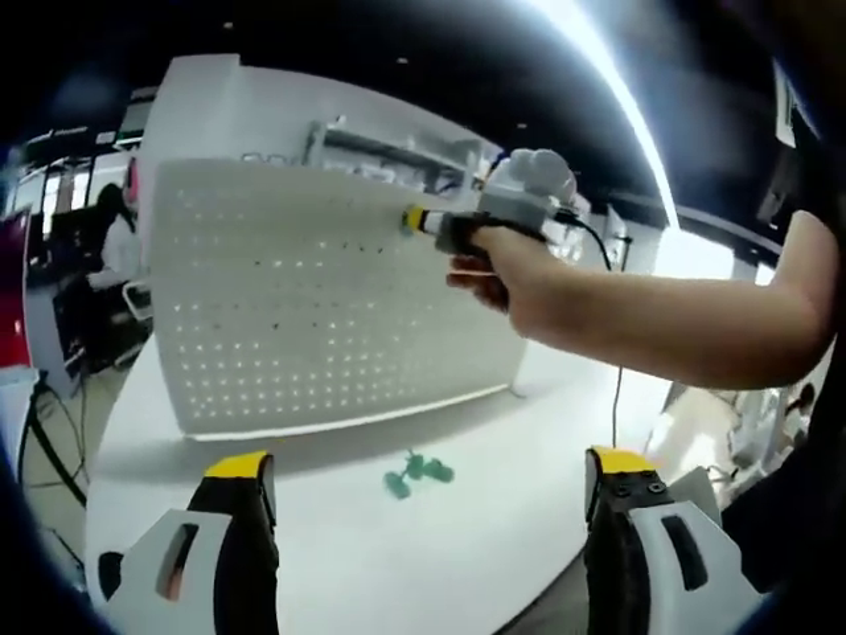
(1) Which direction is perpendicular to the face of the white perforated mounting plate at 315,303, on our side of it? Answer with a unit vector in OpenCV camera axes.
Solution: [0.54, 0.36, -0.76]
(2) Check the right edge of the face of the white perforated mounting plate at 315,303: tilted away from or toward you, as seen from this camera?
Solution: Away from me.
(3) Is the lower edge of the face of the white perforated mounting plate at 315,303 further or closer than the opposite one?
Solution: Further.
